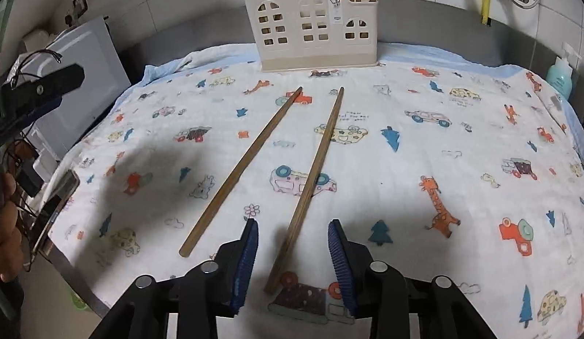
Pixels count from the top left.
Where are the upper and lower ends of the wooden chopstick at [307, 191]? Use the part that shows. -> [343, 87] and [268, 293]
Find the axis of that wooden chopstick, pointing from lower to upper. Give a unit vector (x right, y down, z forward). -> (0.32, -0.73, 0.60)
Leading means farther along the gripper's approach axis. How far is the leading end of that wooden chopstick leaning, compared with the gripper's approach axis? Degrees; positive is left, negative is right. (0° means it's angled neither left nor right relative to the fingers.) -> -23
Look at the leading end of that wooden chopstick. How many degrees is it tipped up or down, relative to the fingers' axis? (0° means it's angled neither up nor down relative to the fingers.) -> up by 36 degrees
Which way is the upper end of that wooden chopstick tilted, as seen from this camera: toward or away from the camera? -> away
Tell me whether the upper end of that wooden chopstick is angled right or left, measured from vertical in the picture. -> right
